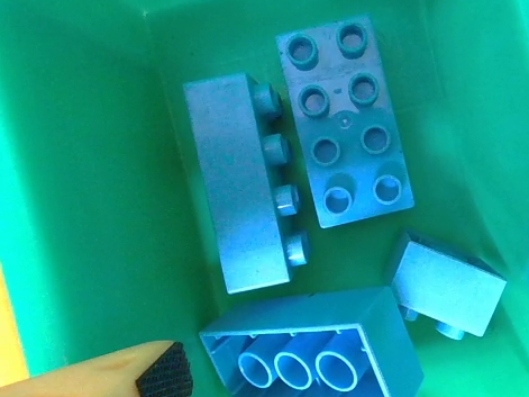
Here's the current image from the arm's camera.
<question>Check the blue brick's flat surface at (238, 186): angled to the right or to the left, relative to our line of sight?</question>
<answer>to the left</answer>
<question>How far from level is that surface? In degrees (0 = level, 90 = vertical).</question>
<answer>3 degrees</answer>
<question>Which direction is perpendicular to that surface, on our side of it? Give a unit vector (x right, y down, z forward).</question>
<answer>x=-0.17, y=0.03, z=-0.99</answer>
